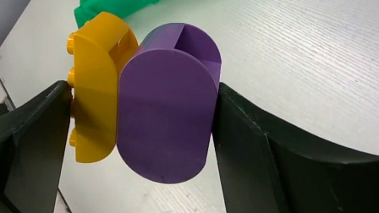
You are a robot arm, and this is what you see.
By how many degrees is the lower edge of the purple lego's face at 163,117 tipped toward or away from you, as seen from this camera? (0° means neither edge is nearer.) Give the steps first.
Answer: Normal (right, down, forward): [-0.09, 0.47, -0.88]
Result: Away by 31°
